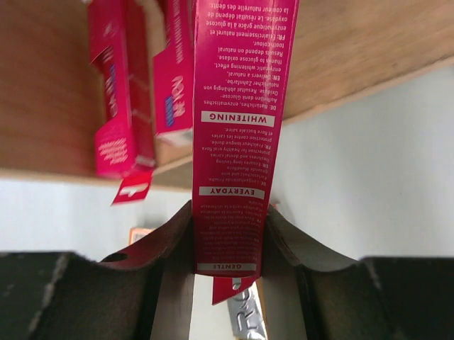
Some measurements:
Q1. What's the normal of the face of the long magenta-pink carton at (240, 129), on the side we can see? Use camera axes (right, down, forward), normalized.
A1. [0.04, 0.38, -0.93]

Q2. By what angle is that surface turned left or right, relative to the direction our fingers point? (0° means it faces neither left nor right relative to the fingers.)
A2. Right by 4 degrees

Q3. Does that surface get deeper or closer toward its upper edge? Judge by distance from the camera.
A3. Closer

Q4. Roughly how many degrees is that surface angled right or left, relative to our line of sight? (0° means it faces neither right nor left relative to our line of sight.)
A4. Right by 5 degrees

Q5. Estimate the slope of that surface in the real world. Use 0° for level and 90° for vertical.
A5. 36 degrees

